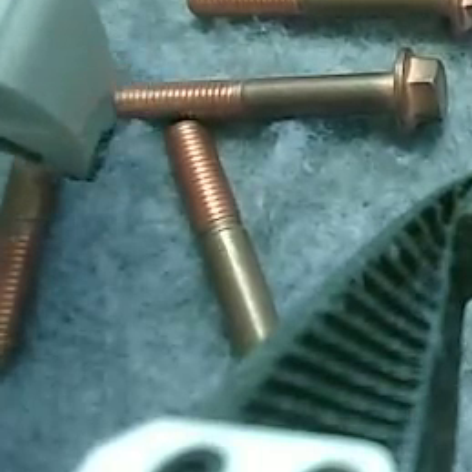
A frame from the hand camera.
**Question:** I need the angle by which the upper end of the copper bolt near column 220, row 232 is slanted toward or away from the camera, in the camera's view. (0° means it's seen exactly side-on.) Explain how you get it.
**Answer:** Ends: upper column 181, row 121; lower column 260, row 345
Axis, lower to upper (right, down, forward): [-0.33, -0.87, 0.37]
Result: away by 23 degrees

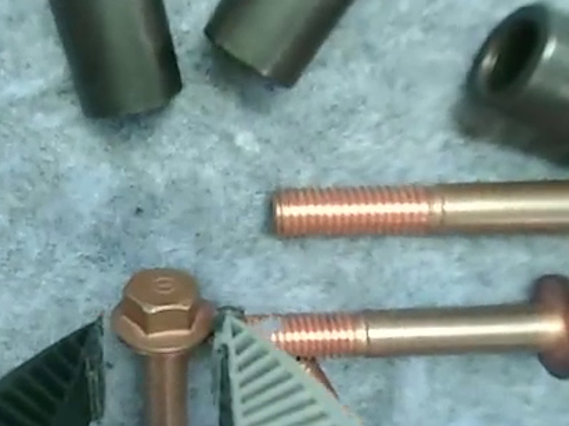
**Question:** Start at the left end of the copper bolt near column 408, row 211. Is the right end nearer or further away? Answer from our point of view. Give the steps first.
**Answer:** Ends: right column 568, row 207; left column 273, row 214
Axis, left to right (right, down, forward): [0.99, -0.02, 0.12]
Result: further away

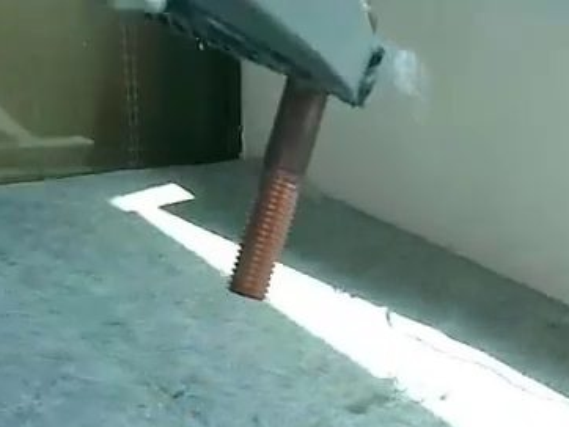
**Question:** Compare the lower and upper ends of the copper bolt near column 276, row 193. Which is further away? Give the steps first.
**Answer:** Ends: lower column 246, row 296; upper column 307, row 83
Axis, upper to lower (right, down, forward): [-0.29, 0.95, -0.14]
Result: upper

